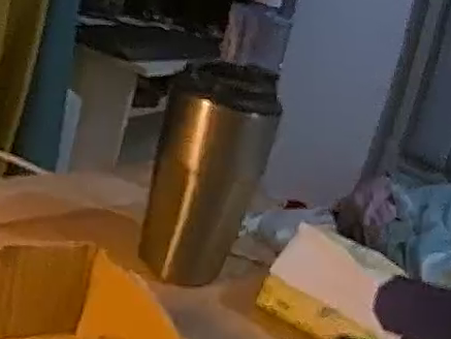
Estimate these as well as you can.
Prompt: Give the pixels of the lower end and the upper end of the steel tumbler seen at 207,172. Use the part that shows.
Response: 170,283 and 239,60

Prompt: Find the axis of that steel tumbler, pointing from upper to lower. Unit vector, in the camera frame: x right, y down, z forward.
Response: (-0.30, 0.89, 0.35)

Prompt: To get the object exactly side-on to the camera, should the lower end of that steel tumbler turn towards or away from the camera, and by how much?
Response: Turn it 22 degrees towards the camera

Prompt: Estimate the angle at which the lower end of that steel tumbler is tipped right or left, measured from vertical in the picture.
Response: 17 degrees left

